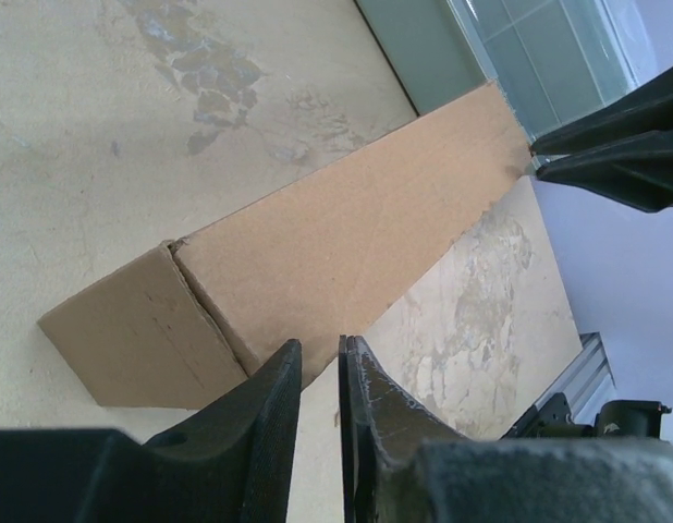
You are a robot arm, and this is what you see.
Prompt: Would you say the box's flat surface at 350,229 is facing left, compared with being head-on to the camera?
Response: No.

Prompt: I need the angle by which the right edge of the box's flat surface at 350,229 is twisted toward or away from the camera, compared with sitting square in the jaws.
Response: Away from the camera by 36°.

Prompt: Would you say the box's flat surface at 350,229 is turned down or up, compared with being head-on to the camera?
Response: Up.

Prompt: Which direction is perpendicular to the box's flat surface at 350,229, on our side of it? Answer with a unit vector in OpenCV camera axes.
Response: (0.58, -0.31, -0.75)

